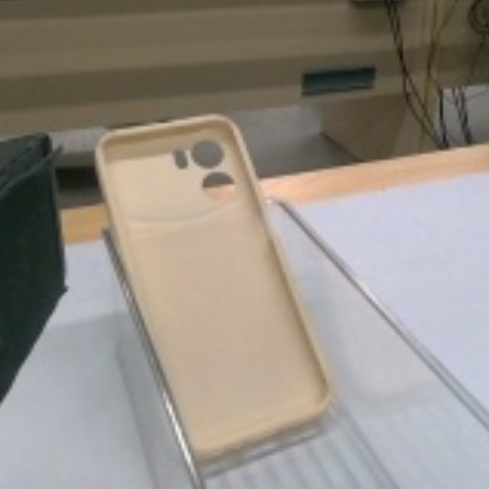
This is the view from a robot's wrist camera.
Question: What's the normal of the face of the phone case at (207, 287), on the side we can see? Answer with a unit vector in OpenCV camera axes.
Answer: [0.13, -0.37, -0.92]

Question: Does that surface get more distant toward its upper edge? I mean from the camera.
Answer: Yes

